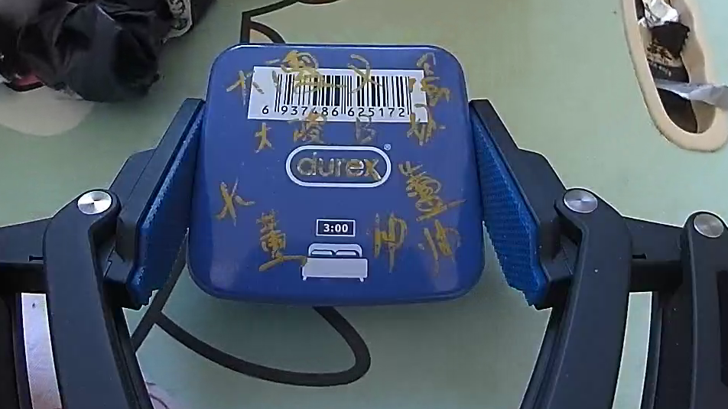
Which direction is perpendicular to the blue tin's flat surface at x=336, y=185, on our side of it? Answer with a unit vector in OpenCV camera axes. (0.07, -0.16, -0.98)
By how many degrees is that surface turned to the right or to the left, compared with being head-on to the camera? Right by 1°
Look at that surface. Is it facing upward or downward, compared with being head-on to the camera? Up
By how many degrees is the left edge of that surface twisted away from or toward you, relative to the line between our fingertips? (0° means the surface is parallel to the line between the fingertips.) 0°
